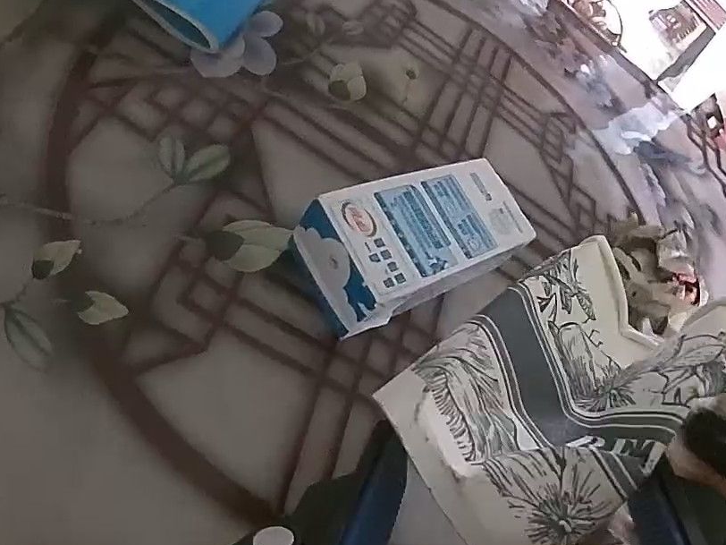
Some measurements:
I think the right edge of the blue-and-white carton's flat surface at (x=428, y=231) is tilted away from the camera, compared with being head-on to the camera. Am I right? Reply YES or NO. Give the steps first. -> Normal (right, down, forward): [0.44, -0.45, -0.77]
Result: YES
